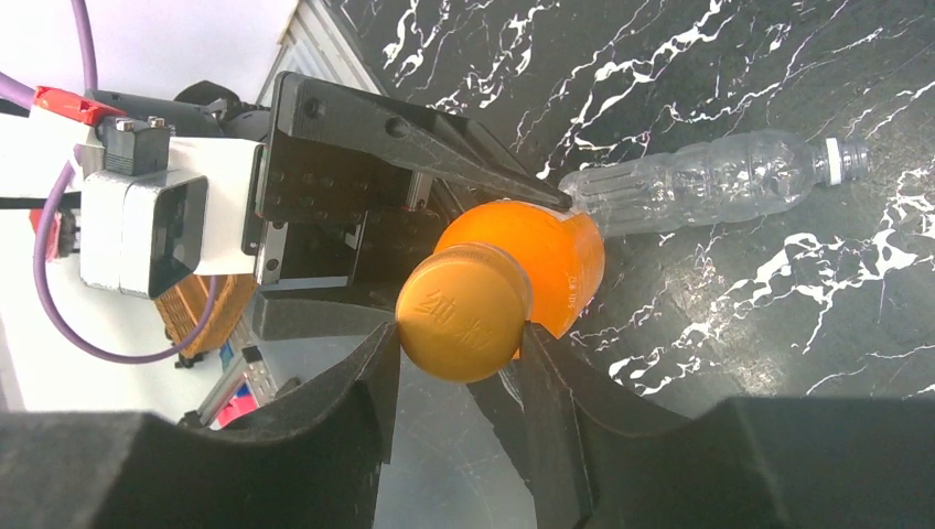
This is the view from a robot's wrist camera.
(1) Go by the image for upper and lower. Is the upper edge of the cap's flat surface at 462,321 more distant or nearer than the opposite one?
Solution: nearer
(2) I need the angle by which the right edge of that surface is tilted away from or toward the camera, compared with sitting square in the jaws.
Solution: 2° toward
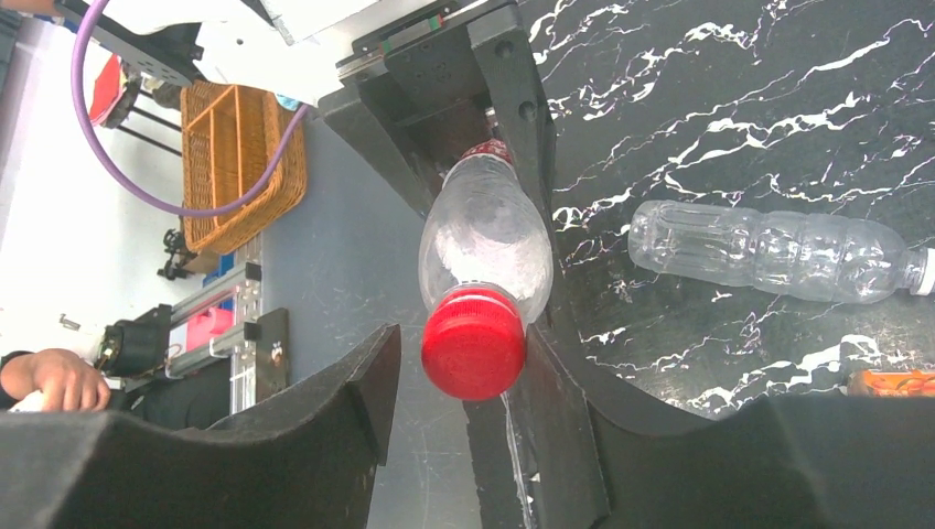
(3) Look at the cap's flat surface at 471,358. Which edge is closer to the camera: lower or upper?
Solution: upper
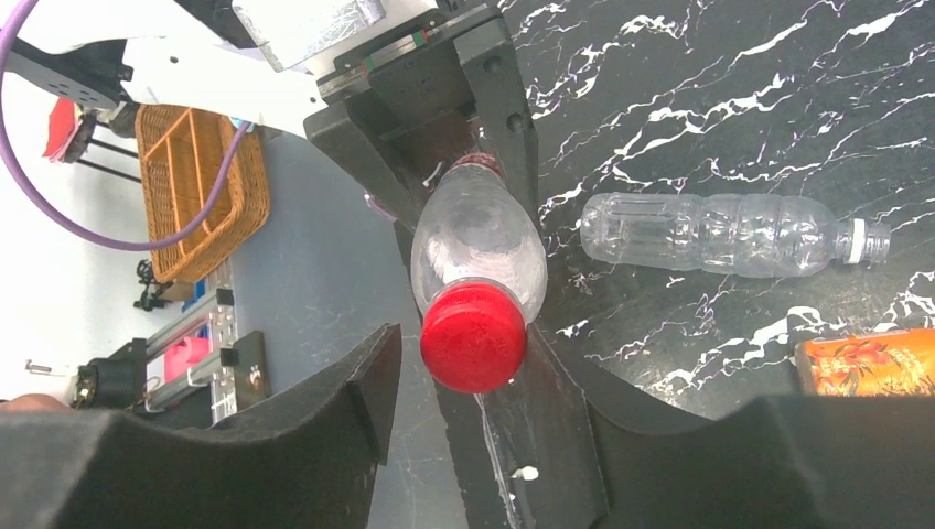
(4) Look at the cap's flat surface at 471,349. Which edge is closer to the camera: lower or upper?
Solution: upper
